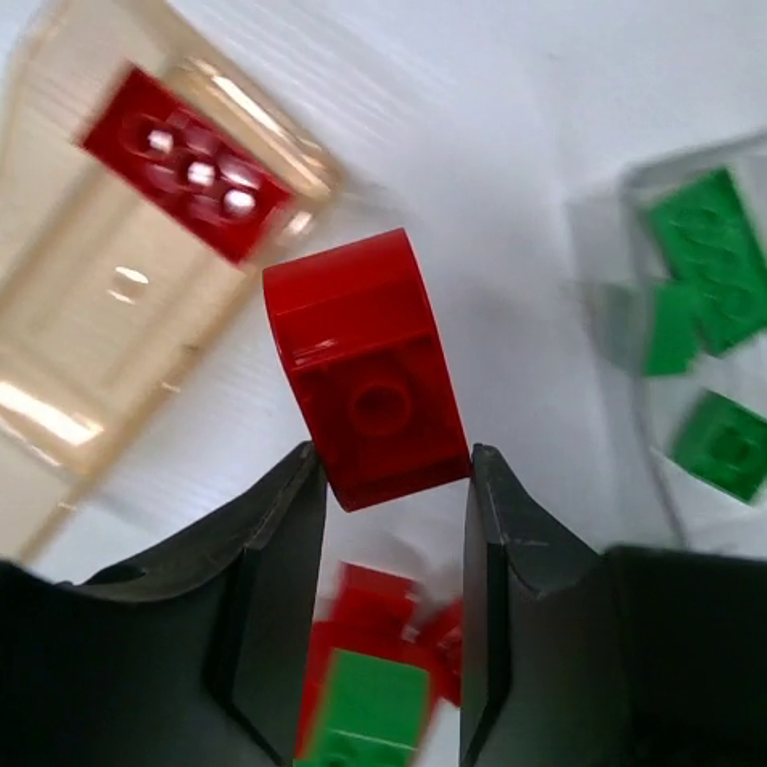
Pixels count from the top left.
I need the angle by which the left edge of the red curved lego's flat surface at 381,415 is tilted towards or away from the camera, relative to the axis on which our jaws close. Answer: 6° towards
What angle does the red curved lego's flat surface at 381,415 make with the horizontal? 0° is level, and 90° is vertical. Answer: 12°
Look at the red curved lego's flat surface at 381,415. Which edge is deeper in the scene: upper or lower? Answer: lower
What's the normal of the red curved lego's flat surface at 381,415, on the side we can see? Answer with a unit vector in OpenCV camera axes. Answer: x=0.06, y=0.42, z=-0.91
